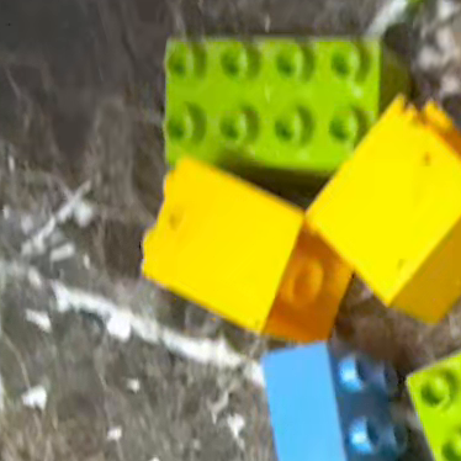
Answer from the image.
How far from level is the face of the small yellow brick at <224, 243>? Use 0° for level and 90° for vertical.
0 deg
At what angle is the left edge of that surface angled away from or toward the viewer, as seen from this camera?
35 deg away from the viewer
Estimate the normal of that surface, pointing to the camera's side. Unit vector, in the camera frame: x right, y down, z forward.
[-0.56, -0.21, -0.80]
